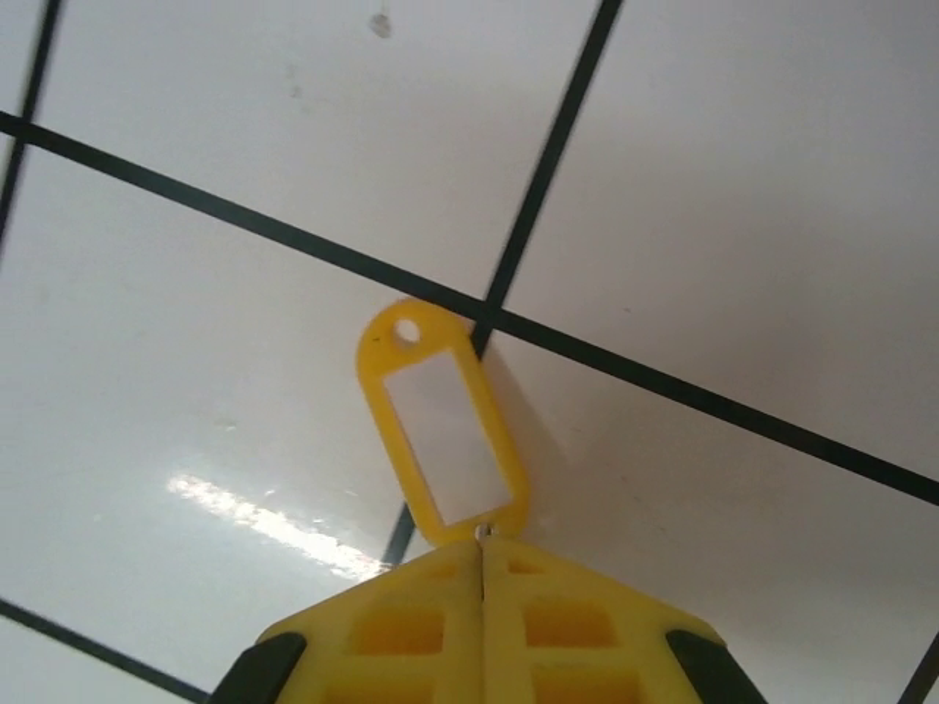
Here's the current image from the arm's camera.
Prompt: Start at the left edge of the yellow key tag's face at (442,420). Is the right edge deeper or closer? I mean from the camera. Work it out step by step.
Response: Normal (right, down, forward): x=-0.13, y=0.11, z=-0.99
Result: Closer

